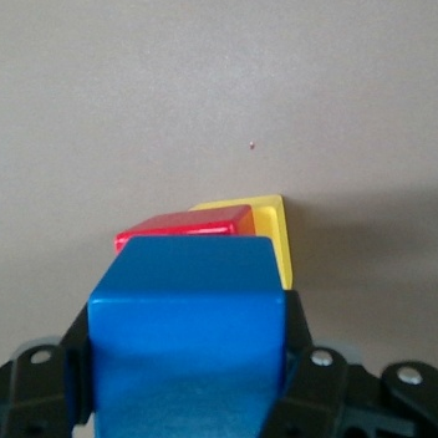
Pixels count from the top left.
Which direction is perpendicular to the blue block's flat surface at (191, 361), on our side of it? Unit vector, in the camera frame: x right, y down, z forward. x=-0.04, y=0.23, z=-0.97
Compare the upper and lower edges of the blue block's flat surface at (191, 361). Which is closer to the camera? upper
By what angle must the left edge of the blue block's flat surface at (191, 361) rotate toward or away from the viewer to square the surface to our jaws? turn it toward the viewer by 2 degrees
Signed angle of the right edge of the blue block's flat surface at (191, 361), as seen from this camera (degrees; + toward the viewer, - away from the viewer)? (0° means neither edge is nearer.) 6
